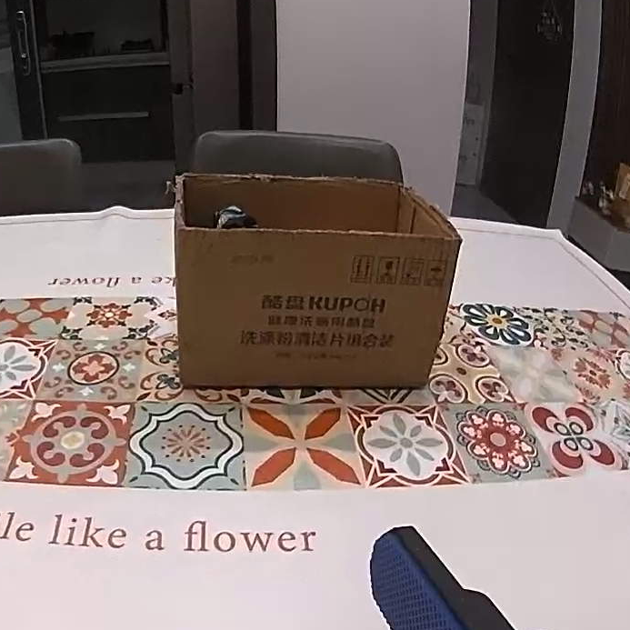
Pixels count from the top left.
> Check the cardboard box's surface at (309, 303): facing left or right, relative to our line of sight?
right
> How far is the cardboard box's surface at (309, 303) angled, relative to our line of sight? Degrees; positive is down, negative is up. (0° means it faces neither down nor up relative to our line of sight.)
31
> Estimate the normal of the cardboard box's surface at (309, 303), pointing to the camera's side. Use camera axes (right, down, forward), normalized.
(0.16, 0.52, -0.84)
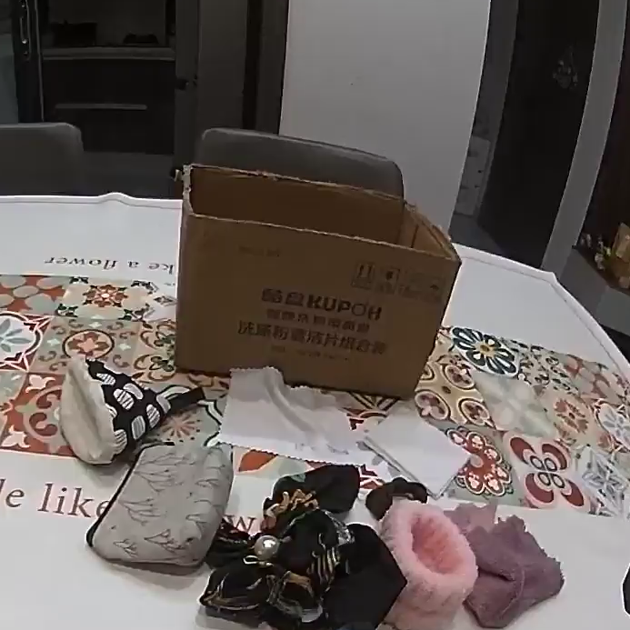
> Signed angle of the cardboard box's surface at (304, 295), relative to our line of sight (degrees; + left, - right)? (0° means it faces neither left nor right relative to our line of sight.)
-8
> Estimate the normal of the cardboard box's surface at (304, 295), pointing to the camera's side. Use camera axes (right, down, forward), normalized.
(0.13, 0.53, -0.84)
